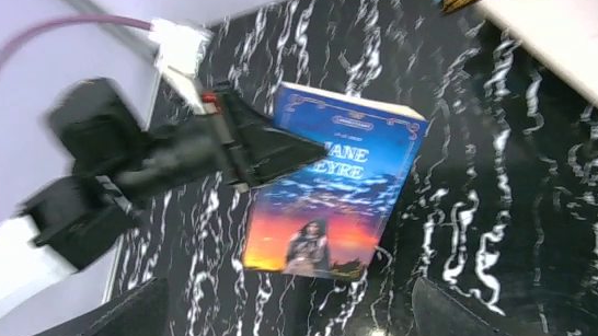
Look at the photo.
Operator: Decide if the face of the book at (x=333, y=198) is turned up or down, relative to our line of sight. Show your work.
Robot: Normal (right, down, forward): (0.08, 0.43, -0.90)
Result: Down.
